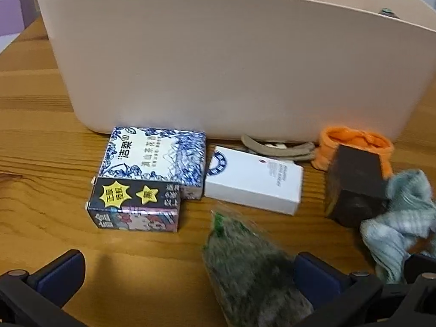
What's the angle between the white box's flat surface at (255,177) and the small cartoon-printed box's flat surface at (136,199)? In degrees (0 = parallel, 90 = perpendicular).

2°

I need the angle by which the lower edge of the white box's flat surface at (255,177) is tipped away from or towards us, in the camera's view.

38° towards us

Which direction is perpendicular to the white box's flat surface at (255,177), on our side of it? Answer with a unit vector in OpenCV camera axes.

x=0.06, y=-0.64, z=-0.76

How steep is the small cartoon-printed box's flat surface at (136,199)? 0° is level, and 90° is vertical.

1°

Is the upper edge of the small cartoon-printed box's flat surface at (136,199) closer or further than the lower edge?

Further

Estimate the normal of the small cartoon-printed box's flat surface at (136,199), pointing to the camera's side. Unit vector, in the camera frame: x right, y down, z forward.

x=0.07, y=-0.66, z=-0.75

